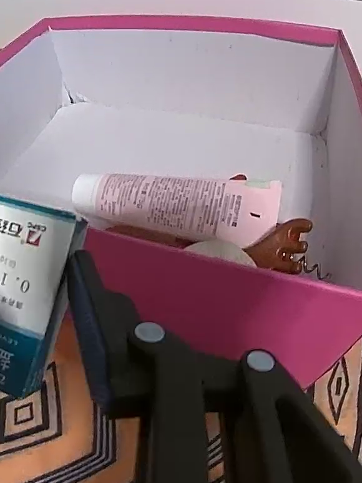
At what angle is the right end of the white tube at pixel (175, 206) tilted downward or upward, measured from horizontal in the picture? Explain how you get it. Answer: Ends: right (278, 218); left (71, 193)
Result: 7° downward.
